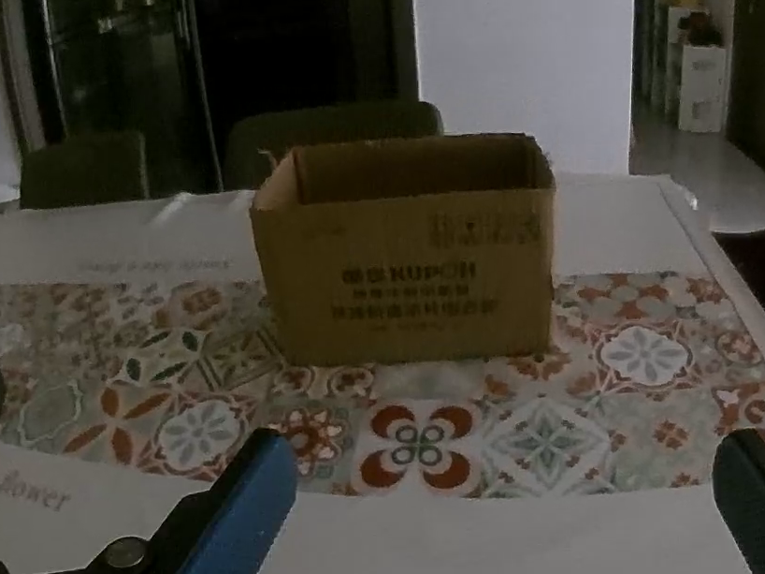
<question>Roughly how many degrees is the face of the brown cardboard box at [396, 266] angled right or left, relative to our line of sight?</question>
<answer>Left by 5°</answer>
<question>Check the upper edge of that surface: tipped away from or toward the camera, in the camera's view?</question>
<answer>Toward the camera</answer>
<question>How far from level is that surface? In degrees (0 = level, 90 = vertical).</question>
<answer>89°</answer>
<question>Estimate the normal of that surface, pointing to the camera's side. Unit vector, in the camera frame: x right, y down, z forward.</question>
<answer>x=-0.10, y=0.54, z=-0.84</answer>
